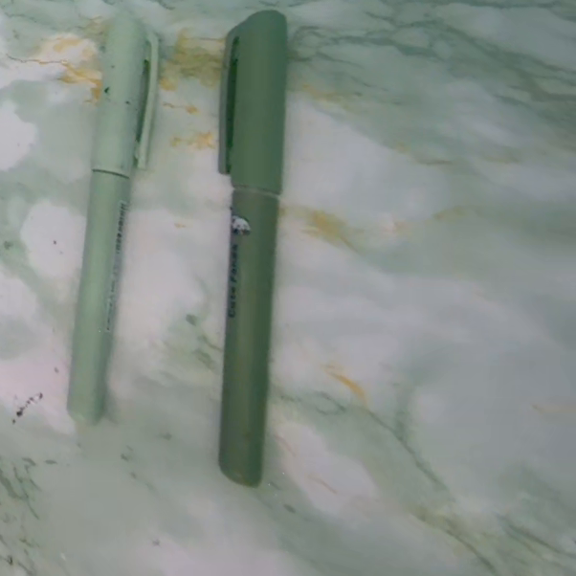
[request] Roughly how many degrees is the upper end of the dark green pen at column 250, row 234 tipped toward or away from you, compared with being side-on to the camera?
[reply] 7 deg away from me
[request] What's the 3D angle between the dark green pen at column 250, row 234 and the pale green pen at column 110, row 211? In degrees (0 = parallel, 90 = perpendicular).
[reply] 3 deg
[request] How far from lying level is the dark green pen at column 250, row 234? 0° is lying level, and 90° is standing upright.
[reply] 1 deg
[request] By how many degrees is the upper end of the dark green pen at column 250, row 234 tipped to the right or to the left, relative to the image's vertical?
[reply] 2 deg to the right
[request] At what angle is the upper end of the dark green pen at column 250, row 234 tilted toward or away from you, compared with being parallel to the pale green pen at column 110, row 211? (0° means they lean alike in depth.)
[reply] 0 deg
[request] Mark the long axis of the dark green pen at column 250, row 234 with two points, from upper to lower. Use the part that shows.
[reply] column 258, row 10 and column 242, row 484
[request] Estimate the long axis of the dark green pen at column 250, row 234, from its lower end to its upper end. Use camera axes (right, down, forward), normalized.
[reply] (0.13, -0.99, 0.06)
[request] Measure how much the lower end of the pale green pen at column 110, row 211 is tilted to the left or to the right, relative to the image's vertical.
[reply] 8 deg to the left
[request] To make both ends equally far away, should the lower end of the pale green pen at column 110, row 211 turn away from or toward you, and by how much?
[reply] turn it 6 deg away from me
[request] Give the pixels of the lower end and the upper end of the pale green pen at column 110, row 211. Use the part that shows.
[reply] column 80, row 422 and column 137, row 16
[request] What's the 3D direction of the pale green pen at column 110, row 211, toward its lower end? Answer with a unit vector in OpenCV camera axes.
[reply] (-0.18, 0.98, -0.06)
